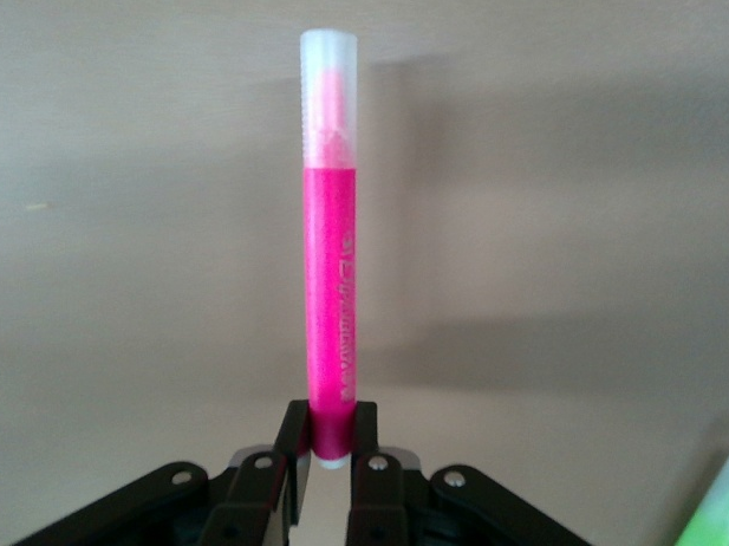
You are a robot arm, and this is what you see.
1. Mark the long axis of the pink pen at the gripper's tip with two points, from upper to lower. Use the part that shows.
(331, 30) and (331, 467)
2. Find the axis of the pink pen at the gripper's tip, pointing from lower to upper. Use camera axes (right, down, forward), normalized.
(0.02, -0.98, -0.22)
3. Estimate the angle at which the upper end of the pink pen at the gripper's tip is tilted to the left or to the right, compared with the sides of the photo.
0 deg
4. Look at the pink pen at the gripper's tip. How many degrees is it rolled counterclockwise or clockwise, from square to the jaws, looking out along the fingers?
clockwise by 2 deg
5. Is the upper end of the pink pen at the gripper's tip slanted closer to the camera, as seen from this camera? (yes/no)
yes
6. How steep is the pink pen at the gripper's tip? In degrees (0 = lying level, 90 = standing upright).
9 deg
